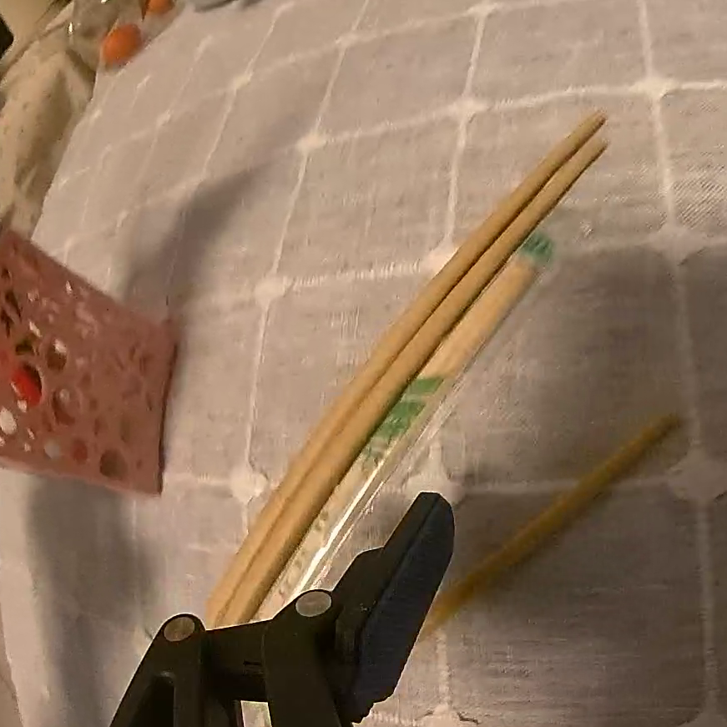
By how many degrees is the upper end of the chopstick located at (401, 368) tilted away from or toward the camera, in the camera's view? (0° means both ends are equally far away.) toward by 3°
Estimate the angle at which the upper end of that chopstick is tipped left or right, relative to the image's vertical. right by 38°
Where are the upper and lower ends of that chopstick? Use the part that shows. (614, 128) and (226, 632)
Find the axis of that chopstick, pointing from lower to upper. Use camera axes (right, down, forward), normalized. (0.62, -0.78, -0.07)
